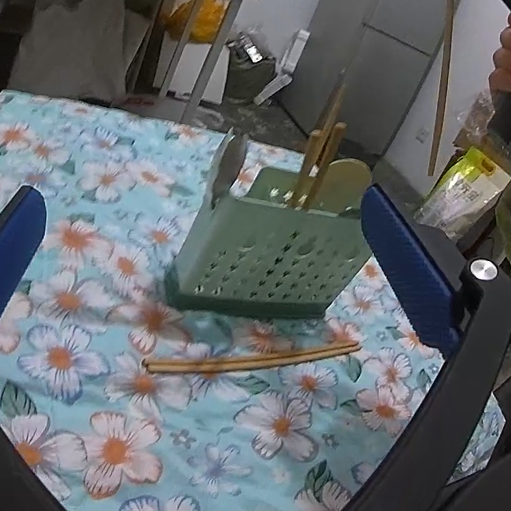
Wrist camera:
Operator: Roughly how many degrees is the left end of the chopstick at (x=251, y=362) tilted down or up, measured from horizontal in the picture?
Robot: Down by 6°.
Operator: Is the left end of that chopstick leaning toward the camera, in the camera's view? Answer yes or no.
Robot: Yes.
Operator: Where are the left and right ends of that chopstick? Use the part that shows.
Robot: (x=142, y=366) and (x=359, y=344)
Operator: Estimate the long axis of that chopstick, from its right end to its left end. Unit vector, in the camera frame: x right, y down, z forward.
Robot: [-0.82, -0.06, -0.56]
